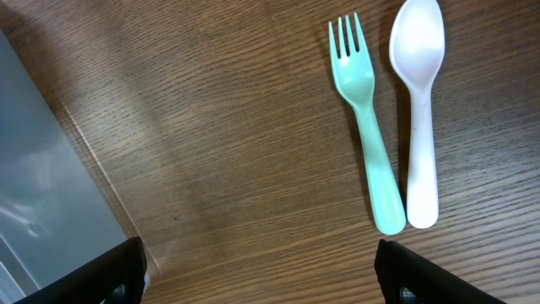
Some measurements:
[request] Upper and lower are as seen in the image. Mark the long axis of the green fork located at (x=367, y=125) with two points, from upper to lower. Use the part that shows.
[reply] (x=341, y=16) and (x=393, y=234)
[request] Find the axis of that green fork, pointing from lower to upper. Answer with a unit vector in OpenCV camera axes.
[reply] (-0.30, -0.93, -0.22)
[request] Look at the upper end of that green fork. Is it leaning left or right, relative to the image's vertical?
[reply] Left.
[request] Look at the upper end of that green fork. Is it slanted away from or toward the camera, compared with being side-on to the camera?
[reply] Toward.
